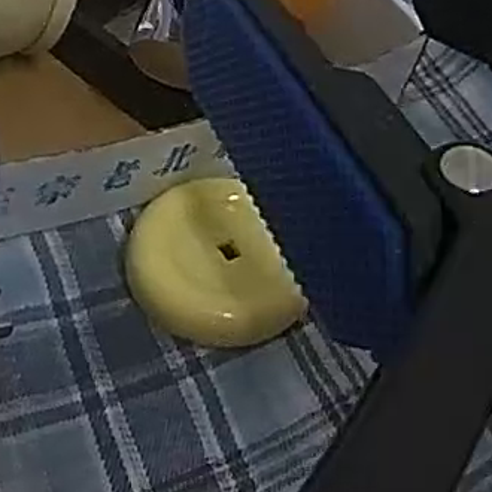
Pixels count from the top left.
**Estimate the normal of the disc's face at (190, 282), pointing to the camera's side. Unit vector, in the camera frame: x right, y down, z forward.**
(0.31, -0.59, -0.74)

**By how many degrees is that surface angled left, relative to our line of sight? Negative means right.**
-20

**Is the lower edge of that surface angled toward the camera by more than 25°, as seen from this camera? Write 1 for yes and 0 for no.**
1

